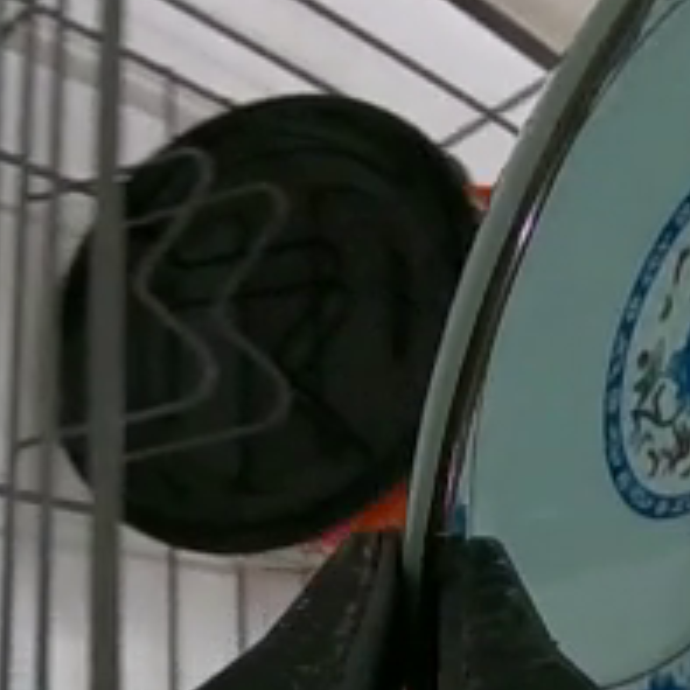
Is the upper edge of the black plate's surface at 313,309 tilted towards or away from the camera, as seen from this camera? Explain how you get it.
Normal (right, down, forward): [-0.24, -0.35, -0.91]
Result: Away from the camera.
